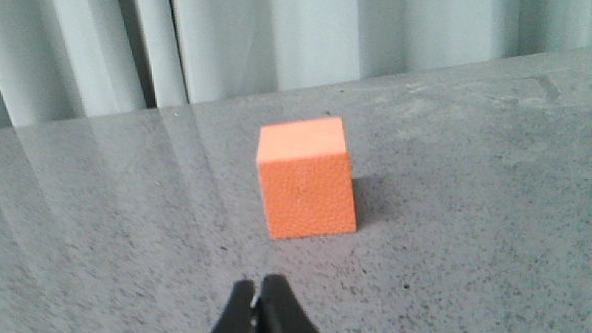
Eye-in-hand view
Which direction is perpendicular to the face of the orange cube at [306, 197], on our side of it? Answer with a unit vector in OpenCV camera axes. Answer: x=-0.01, y=0.45, z=-0.89
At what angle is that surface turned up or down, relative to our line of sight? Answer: down by 30°
